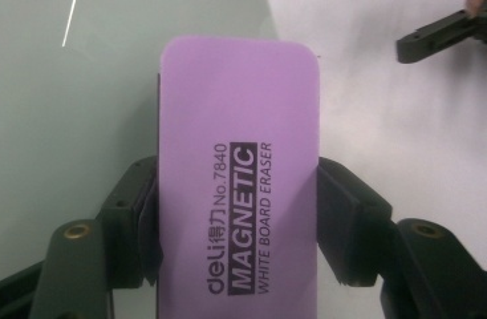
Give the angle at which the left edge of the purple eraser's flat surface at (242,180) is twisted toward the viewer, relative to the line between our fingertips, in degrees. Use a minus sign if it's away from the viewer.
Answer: 6
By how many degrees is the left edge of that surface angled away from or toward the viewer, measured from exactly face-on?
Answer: toward the viewer by 13 deg
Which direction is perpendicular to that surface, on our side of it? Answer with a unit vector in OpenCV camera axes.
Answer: x=0.23, y=-0.04, z=-0.97
